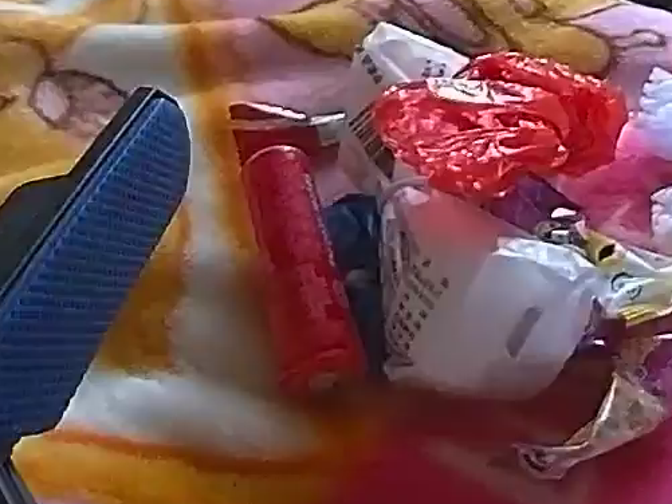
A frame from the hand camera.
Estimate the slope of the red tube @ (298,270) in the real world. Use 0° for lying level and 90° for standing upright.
14°
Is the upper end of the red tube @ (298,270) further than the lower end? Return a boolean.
true
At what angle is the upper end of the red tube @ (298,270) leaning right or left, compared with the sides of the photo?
left by 13°
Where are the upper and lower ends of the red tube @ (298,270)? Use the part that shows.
(272,147) and (329,392)
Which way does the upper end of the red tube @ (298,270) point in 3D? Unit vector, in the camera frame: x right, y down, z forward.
(-0.20, -0.88, 0.43)
